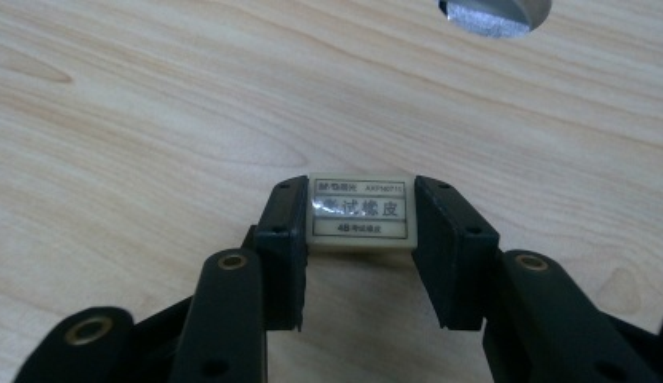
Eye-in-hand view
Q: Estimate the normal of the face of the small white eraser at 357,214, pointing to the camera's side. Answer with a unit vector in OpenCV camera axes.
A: x=0.01, y=-0.35, z=-0.94
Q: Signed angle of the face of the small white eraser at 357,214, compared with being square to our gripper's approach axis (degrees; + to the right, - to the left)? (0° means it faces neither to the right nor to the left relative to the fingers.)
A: -1
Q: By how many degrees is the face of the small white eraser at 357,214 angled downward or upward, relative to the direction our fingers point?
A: up by 38°
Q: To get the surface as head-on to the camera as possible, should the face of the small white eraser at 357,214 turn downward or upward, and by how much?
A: turn it down by 17°
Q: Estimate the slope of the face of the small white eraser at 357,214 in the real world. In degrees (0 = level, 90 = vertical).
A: 1°
